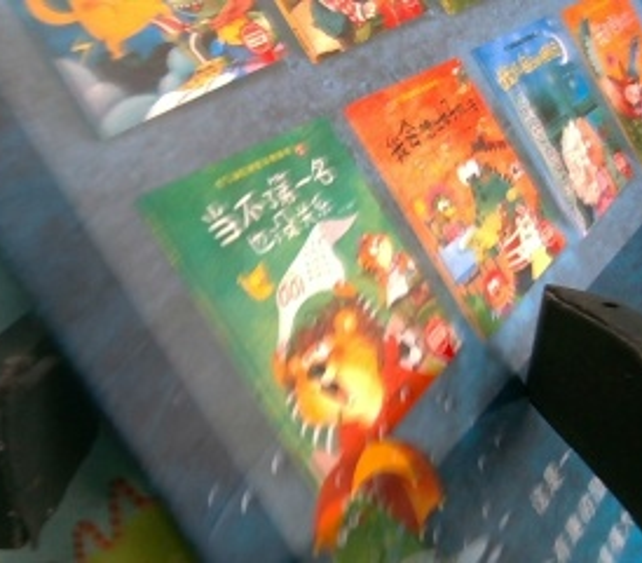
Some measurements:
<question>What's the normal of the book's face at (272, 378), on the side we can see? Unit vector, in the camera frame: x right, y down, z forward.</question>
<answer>(0.42, -0.18, -0.89)</answer>
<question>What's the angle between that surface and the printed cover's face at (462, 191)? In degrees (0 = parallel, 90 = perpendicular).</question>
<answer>10°</answer>
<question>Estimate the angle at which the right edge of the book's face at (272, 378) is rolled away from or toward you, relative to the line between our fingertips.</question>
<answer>20° away from me</answer>
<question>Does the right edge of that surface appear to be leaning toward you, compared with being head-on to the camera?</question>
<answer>no</answer>
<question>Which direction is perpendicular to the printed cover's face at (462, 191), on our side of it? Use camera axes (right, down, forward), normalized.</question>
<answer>(0.54, -0.26, -0.80)</answer>
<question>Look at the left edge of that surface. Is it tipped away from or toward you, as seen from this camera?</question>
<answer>toward me</answer>
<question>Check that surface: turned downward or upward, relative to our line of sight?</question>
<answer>upward</answer>
